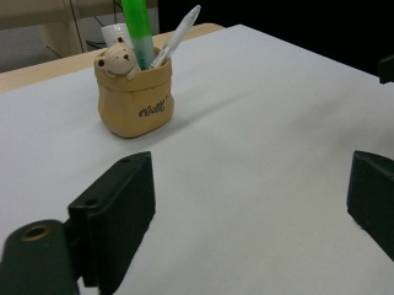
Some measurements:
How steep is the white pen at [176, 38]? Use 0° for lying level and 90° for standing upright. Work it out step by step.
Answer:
Ends: upper [200, 6]; lower [154, 69]
Axis, lower to upper (right, down, forward): x=0.58, y=-0.82, z=-0.04
Up: x=0.03, y=-0.74, z=-0.67
Result: 40°
